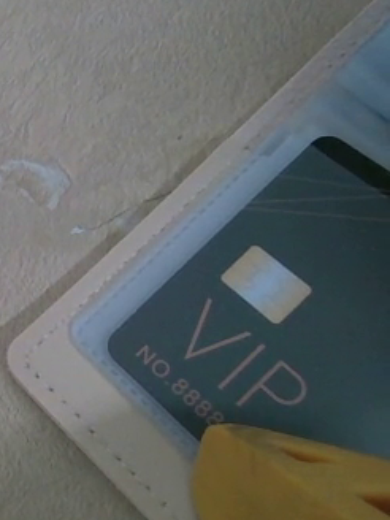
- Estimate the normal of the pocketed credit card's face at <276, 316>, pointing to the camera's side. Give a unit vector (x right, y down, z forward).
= x=0.15, y=-0.27, z=-0.95
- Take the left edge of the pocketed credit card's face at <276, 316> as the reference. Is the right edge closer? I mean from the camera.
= nope
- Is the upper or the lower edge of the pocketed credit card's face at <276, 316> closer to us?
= lower
